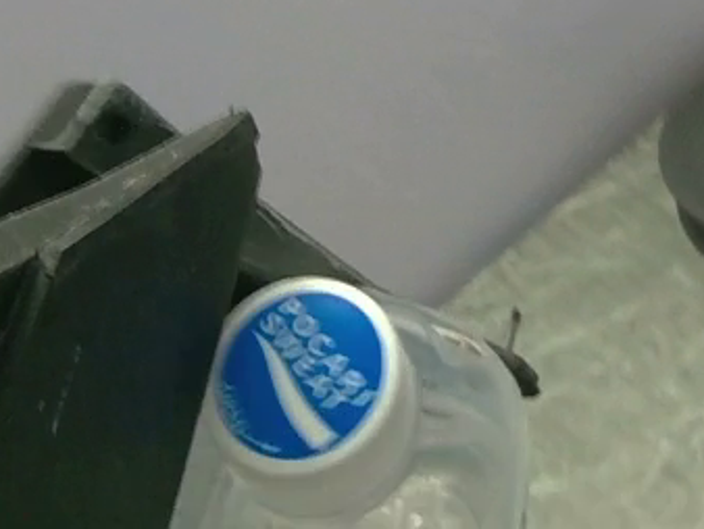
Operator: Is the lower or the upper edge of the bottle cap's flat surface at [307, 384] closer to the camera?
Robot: lower
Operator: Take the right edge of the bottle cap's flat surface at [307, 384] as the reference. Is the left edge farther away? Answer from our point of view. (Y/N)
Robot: Y
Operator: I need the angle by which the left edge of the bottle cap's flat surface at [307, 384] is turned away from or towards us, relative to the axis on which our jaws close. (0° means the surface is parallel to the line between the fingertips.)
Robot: away by 1 degree
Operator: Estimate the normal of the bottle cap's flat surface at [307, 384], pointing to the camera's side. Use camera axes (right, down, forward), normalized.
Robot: x=-0.18, y=-0.34, z=-0.92
